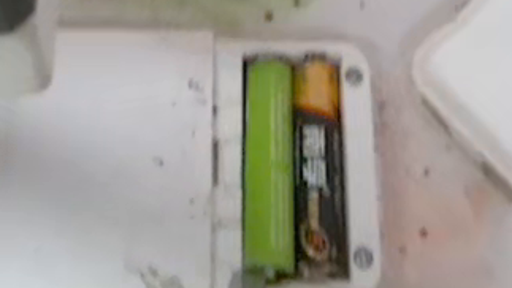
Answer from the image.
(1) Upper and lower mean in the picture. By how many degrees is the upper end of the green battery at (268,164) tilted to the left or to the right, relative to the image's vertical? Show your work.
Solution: Ends: upper (267,57); lower (269,276)
Result: to the left by 1 degree
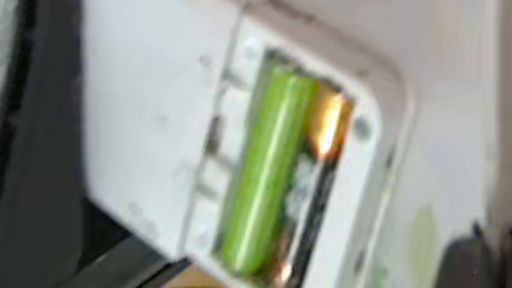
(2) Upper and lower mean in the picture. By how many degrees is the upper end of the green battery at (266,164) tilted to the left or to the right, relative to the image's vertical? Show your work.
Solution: Ends: upper (293,63); lower (237,274)
Result: to the right by 15 degrees
